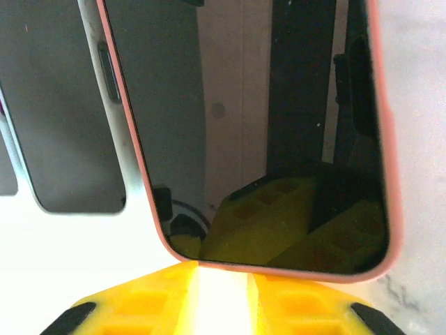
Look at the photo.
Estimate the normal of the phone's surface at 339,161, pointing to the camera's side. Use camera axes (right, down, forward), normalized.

[-0.46, 0.14, -0.87]

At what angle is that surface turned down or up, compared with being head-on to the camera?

Down by 7°.

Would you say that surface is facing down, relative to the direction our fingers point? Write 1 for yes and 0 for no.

0

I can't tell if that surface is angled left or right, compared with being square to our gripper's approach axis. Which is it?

Left.

